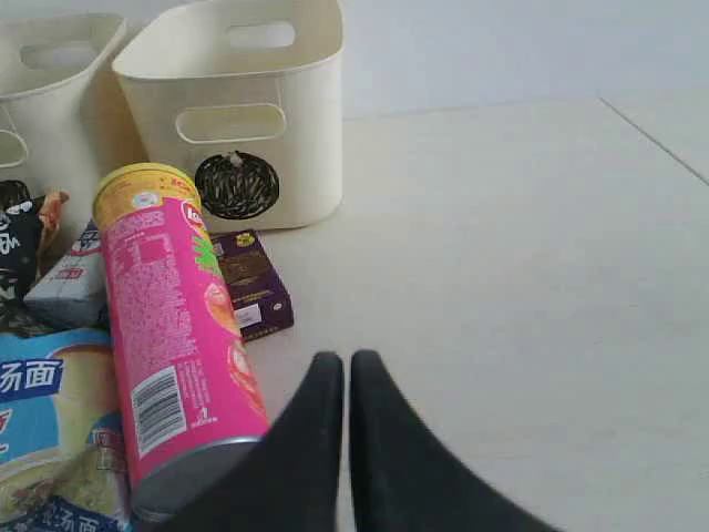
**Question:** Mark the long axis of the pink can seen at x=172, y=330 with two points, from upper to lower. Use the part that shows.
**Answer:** x=138, y=164 and x=206, y=506

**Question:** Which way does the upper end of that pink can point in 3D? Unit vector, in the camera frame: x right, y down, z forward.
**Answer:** x=-0.38, y=-0.66, z=0.65

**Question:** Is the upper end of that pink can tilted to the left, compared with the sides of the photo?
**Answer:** Yep.

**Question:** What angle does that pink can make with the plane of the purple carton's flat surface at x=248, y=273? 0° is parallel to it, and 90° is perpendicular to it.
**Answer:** 5 degrees.

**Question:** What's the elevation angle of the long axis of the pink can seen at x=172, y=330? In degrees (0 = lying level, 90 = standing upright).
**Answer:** 8 degrees.

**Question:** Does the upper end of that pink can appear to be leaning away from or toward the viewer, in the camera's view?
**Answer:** Away.

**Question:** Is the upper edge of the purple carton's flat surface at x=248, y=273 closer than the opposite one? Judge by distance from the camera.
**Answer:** Nope.

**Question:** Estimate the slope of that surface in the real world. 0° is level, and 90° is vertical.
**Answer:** 4 degrees.

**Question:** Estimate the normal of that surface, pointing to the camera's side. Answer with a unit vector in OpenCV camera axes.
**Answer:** x=-0.10, y=-0.74, z=-0.66

